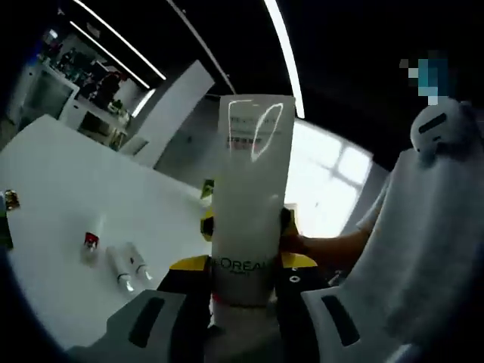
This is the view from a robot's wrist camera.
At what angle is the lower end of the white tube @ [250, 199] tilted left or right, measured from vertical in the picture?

5 deg left.

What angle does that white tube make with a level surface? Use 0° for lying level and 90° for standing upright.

62 deg.

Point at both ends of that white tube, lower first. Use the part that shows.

[239, 305] and [259, 93]

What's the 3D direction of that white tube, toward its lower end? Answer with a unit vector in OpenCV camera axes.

(-0.09, 1.00, -0.01)

